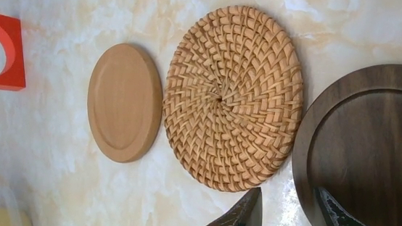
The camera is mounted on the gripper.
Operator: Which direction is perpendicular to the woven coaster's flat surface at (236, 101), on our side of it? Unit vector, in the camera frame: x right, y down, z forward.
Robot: [-0.74, -0.04, -0.67]
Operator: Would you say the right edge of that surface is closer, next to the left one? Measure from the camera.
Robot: Yes.
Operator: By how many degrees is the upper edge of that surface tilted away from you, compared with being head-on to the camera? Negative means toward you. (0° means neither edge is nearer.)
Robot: 5
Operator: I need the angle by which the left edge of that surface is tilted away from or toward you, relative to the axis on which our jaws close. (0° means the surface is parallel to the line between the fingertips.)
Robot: Away by 32°.
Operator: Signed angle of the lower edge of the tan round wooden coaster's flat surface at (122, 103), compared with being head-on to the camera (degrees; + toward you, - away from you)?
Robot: 5
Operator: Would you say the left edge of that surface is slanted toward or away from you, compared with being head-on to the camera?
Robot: Away.
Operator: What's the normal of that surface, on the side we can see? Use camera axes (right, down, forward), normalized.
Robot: [-0.75, -0.04, -0.67]
